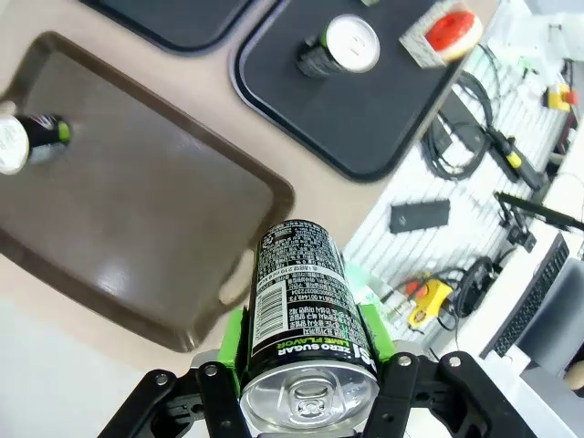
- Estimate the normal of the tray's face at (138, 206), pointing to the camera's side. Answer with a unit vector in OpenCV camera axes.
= [0.26, 0.31, -0.92]
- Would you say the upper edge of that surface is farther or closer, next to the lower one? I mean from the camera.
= closer
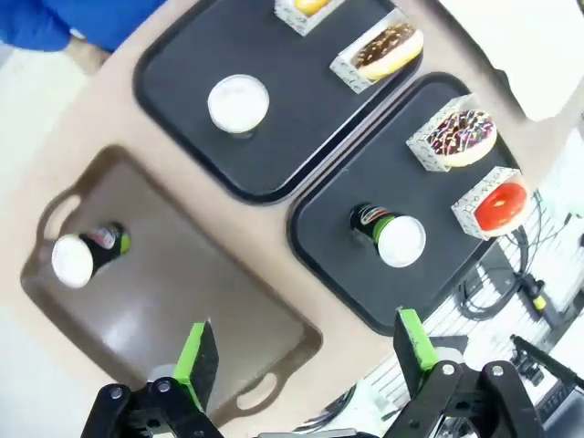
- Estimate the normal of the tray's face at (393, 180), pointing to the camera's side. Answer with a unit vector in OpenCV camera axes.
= [0.11, 0.17, -0.98]
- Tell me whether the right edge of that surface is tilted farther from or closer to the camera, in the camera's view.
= farther
